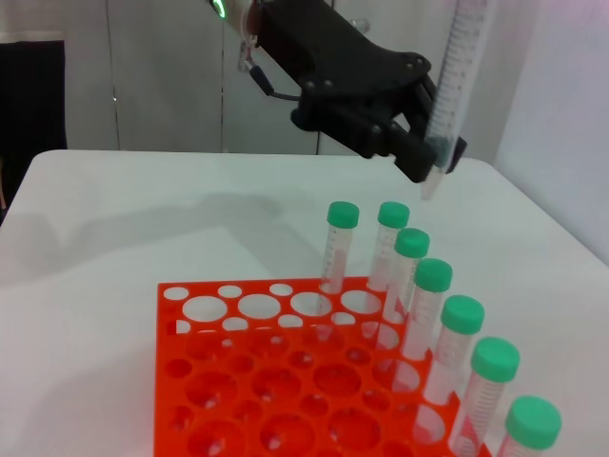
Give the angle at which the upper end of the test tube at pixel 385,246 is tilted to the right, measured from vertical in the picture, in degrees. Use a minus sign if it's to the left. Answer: 11
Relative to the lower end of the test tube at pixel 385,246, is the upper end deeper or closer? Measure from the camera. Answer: Closer.
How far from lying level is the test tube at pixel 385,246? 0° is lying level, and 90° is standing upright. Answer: 89°.
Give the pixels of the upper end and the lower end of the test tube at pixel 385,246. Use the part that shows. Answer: 394,201 and 377,291
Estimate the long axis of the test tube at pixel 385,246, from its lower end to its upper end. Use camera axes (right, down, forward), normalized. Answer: x=0.09, y=-0.87, z=-0.49
